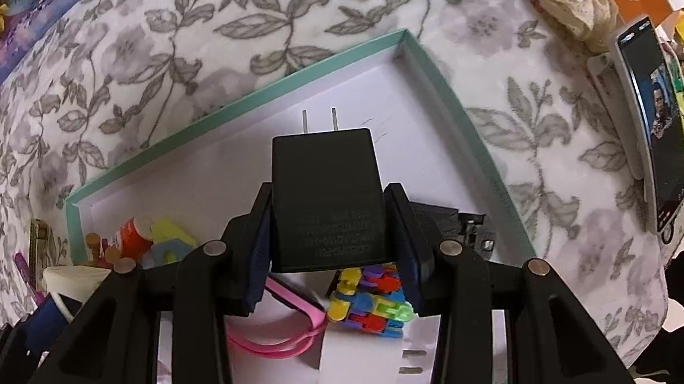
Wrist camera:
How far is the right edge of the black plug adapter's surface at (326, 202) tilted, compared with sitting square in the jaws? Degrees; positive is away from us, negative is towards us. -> -3
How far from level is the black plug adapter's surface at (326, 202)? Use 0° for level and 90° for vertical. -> 10 deg
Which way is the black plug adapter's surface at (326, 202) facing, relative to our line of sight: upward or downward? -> up
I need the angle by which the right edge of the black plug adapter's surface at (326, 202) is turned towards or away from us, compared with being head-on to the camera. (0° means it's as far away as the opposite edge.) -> towards by 3 deg
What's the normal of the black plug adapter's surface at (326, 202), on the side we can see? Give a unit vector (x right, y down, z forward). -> (0.00, -0.23, -0.97)
